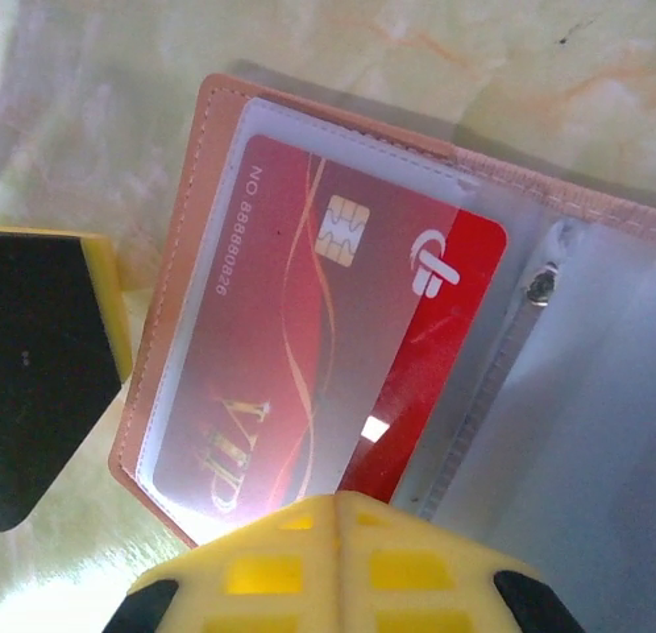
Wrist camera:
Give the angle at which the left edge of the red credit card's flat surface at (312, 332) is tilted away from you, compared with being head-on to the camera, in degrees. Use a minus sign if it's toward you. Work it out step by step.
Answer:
Normal (right, down, forward): [-0.52, 0.07, -0.85]
Result: 33
